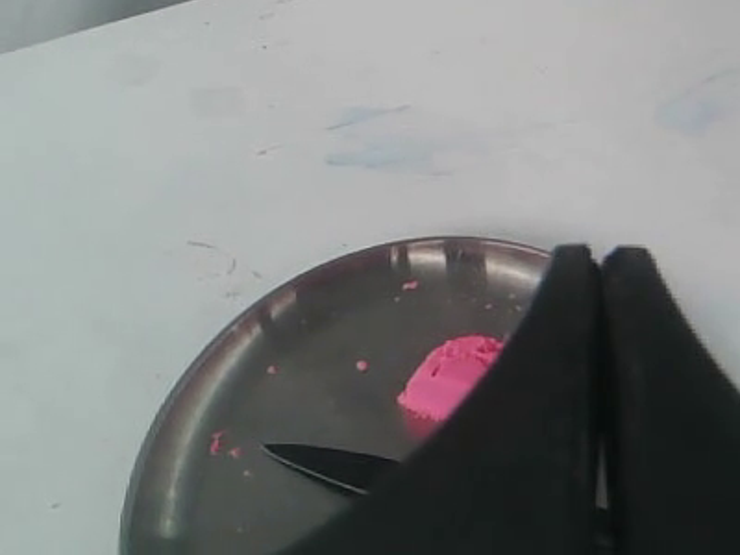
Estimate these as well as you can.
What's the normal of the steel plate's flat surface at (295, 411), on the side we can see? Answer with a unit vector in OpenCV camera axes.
[0.00, -0.59, -0.81]
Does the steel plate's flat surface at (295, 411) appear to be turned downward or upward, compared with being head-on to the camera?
up
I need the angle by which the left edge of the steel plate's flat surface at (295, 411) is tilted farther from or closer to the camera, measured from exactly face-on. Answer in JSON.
{"direction": "farther", "degrees": 4}
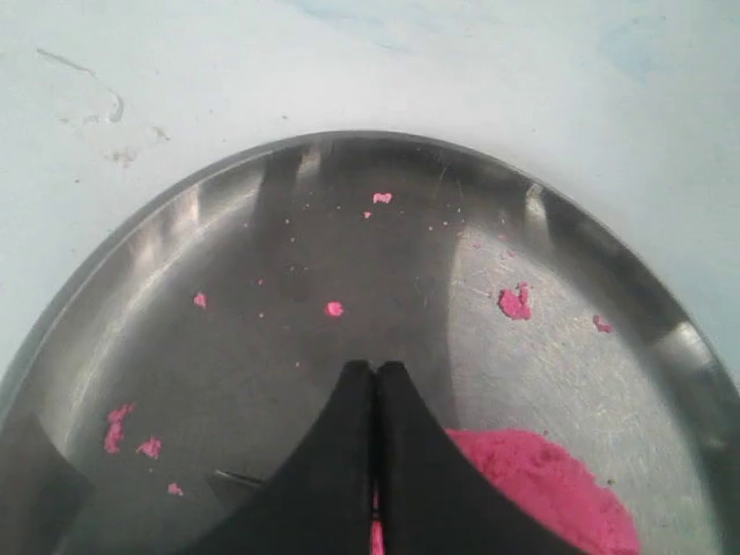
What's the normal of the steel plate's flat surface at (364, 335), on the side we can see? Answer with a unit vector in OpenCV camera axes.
[0.41, -0.40, -0.82]
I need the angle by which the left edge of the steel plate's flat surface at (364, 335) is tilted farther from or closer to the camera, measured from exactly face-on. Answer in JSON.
{"direction": "closer", "degrees": 25}
